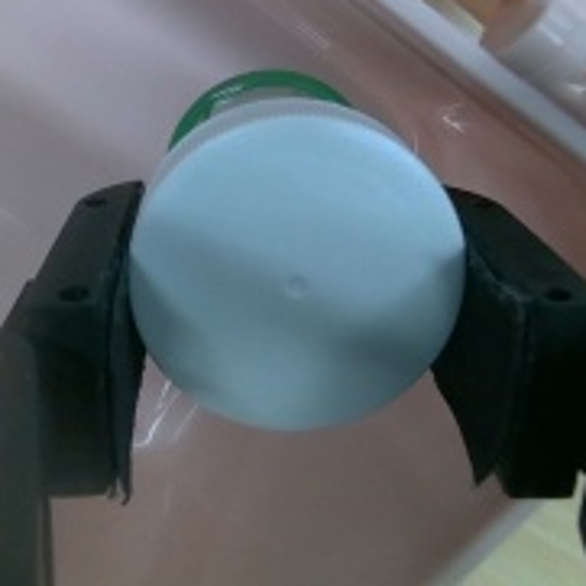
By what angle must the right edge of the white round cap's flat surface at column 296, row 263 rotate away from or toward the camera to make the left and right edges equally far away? turn it toward the camera by 6°
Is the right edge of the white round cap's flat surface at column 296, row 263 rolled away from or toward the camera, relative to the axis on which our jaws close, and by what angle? toward the camera by 1°
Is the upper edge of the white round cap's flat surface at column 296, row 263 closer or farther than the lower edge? closer
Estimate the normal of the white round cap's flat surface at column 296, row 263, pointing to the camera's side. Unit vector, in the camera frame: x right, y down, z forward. [0.09, 0.31, -0.94]
